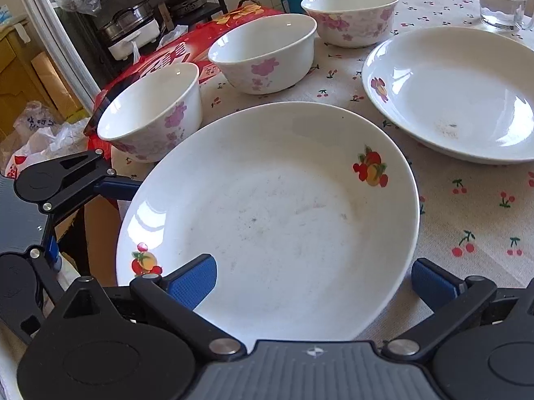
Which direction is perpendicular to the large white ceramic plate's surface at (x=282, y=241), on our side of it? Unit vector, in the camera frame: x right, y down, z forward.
[-0.31, -0.53, -0.79]

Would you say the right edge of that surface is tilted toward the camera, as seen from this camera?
yep

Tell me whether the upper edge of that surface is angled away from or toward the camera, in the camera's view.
away from the camera

